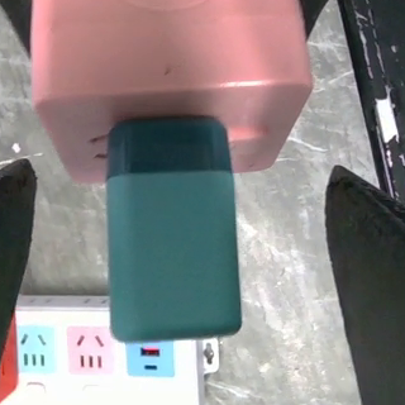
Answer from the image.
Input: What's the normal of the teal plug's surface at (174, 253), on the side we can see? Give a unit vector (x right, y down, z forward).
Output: [0.06, -0.17, -0.98]
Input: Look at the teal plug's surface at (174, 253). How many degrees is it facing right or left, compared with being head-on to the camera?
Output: right by 1 degree
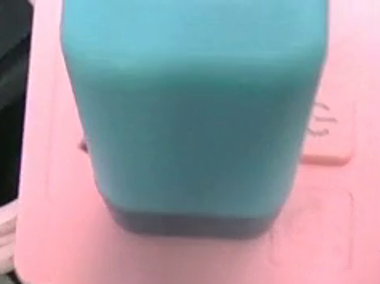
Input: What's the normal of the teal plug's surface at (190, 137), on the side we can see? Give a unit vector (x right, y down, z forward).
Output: [-0.01, 0.87, -0.49]
